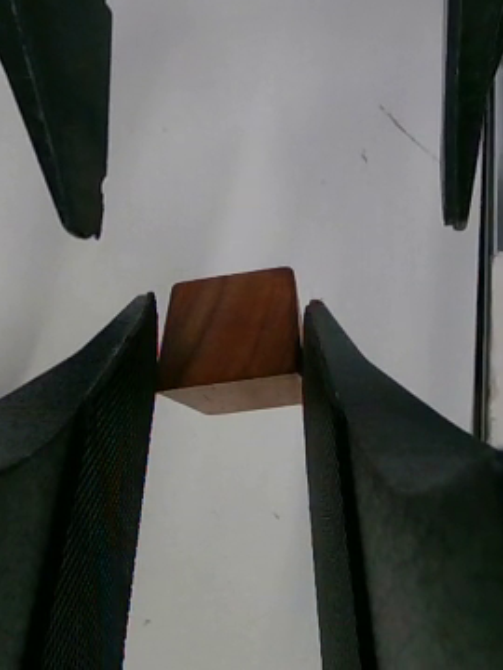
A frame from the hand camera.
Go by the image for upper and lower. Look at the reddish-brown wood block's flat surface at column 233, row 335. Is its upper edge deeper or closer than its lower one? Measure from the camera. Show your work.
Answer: Normal (right, down, forward): x=-0.14, y=-0.71, z=-0.69
Result: Deeper.
